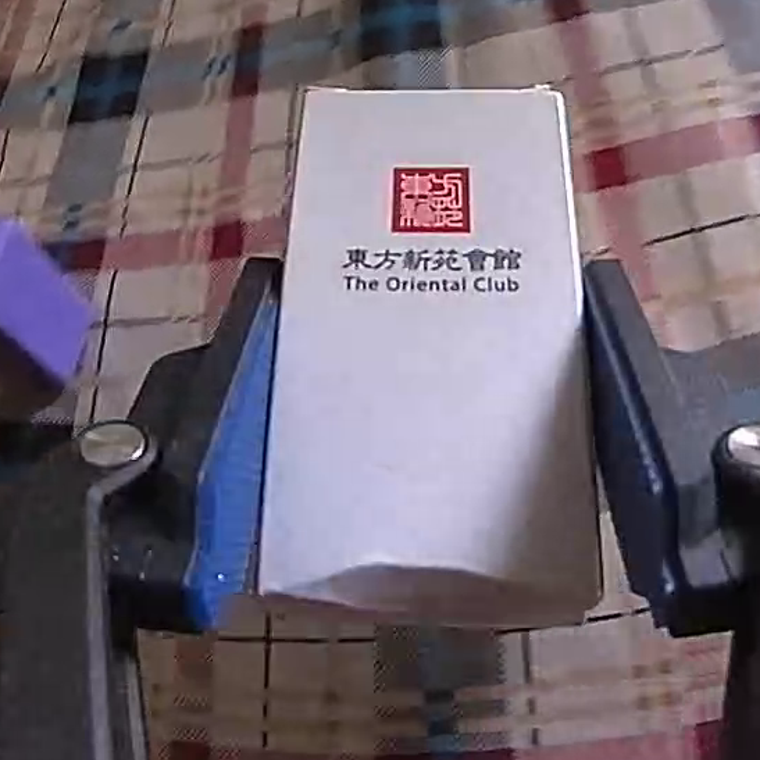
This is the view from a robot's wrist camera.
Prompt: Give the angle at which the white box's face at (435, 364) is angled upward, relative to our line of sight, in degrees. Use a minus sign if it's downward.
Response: 20

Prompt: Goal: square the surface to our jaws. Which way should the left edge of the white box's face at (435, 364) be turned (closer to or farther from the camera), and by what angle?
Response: Turn it closer to the camera by 1°

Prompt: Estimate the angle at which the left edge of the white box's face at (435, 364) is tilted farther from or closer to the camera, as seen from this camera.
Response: Farther by 1°

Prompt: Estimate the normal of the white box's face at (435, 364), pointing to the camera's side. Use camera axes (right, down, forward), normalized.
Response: (-0.07, -0.33, -0.94)

